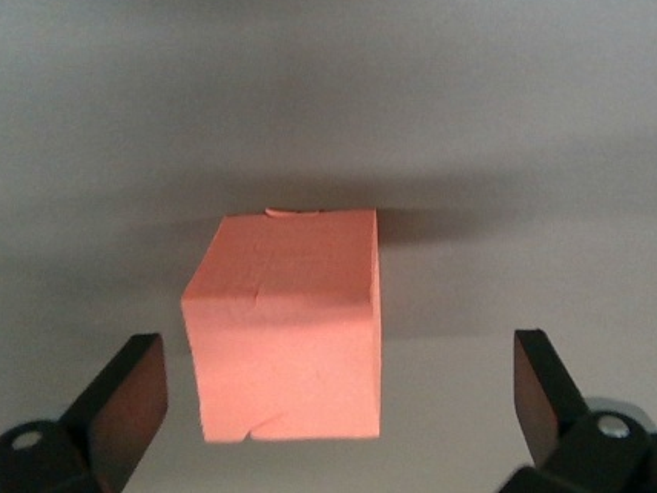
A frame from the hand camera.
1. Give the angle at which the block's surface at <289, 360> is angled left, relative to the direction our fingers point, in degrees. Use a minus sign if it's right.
3
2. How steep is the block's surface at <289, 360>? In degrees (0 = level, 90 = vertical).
3 degrees
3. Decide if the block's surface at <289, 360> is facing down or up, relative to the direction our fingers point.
down
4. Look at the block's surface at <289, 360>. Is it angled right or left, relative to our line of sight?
left
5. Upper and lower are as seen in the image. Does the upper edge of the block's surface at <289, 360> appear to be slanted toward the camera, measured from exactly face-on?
yes
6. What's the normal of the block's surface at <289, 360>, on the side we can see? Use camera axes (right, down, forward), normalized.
(-0.11, 0.45, -0.88)
